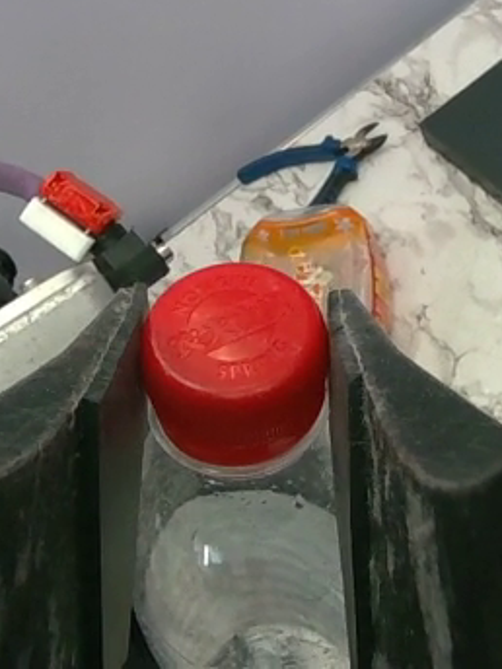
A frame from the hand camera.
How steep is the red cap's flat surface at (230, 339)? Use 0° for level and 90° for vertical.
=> 23 degrees
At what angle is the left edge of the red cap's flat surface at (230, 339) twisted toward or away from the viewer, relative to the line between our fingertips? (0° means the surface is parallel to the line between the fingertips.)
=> away from the viewer by 1 degree
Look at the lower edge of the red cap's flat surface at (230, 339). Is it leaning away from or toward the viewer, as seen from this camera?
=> toward the viewer
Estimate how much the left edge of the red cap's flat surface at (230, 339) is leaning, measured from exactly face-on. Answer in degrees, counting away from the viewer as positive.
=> 5
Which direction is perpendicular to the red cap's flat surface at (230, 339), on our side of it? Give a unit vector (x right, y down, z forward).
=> (-0.06, -0.57, -0.82)
